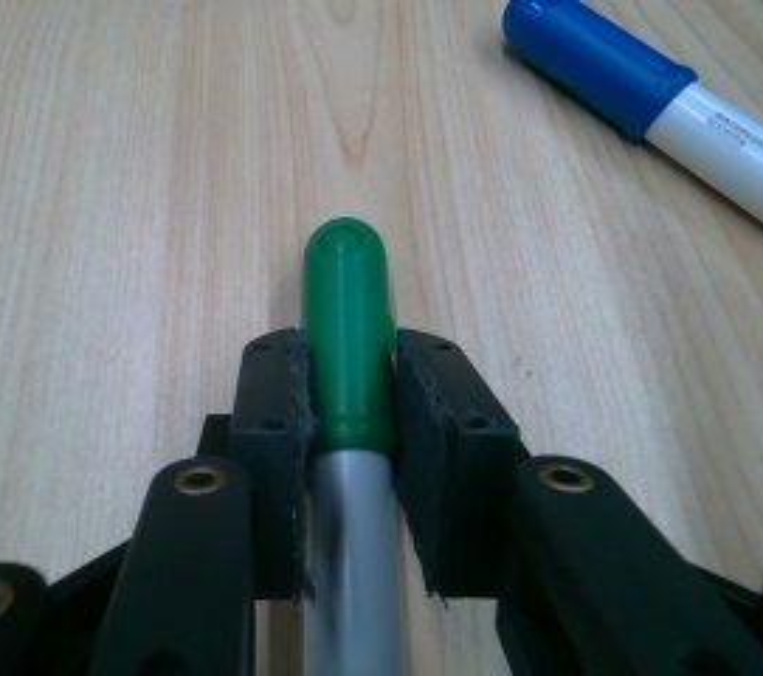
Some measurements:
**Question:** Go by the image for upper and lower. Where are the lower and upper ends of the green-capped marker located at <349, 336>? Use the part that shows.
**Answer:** <357, 454> and <340, 218>

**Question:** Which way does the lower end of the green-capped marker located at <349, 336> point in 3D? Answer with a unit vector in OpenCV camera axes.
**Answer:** [0.09, 0.87, -0.48]

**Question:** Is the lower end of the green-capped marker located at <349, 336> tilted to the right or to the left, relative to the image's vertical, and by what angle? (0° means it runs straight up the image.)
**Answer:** To the right by 4°.

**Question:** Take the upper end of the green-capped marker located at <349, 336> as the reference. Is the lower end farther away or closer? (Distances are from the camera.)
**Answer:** Closer.

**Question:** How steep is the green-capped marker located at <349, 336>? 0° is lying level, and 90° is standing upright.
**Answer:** 3°.

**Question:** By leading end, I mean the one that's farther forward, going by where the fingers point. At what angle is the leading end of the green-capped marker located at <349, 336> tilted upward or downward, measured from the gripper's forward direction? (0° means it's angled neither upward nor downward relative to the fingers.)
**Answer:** Upward by 43°.

